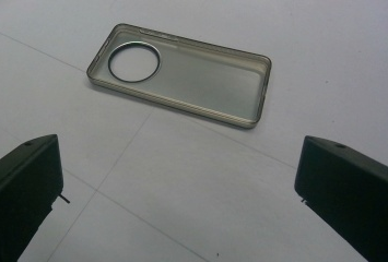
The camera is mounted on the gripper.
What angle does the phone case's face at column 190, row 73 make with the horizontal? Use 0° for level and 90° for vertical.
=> 1 degree
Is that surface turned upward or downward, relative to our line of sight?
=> up
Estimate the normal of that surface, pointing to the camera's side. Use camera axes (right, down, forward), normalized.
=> x=0.07, y=-0.46, z=-0.89
